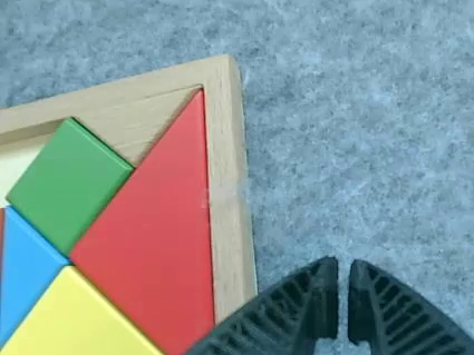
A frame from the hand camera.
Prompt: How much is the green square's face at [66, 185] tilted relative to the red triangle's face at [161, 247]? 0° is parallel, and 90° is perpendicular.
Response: 1°

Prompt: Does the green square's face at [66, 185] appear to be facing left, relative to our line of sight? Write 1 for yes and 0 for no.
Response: 1

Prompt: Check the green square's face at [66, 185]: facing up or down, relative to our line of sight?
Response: Up

